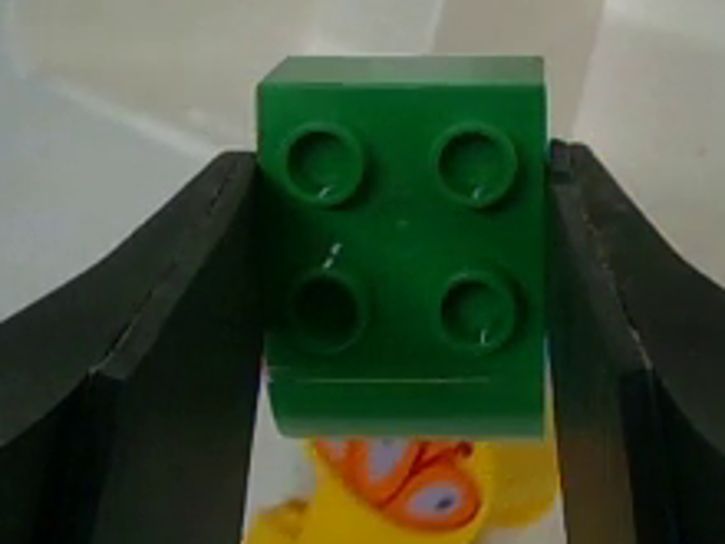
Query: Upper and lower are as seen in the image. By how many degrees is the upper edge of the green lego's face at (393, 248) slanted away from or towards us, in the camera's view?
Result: 17 deg towards us
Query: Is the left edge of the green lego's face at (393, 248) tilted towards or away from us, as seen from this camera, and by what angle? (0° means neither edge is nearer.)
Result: 4 deg away from us
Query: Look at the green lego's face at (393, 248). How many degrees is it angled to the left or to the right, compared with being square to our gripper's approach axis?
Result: 1 deg to the left
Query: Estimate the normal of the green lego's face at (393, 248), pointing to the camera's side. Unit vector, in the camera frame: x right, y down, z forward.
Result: (-0.09, 0.31, -0.95)
